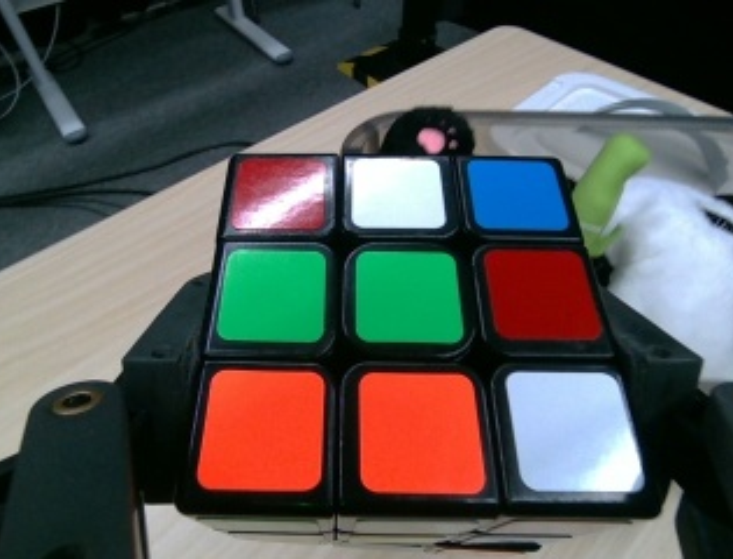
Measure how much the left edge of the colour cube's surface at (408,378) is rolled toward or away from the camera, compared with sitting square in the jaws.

0°

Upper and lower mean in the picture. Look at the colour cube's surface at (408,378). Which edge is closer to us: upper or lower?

lower

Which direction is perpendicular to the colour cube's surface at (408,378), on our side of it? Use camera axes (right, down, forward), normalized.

(0.03, -0.53, -0.85)

